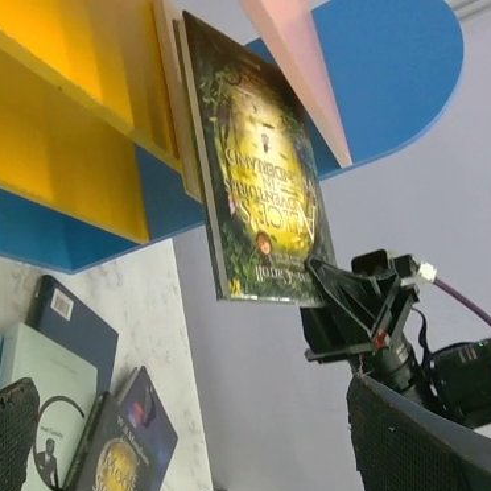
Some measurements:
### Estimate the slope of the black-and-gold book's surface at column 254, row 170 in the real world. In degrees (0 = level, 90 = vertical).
18°

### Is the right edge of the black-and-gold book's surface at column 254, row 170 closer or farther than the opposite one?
farther

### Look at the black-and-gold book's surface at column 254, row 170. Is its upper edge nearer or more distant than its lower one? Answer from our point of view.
more distant

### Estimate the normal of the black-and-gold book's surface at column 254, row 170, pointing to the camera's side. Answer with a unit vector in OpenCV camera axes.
[0.75, -0.30, -0.59]

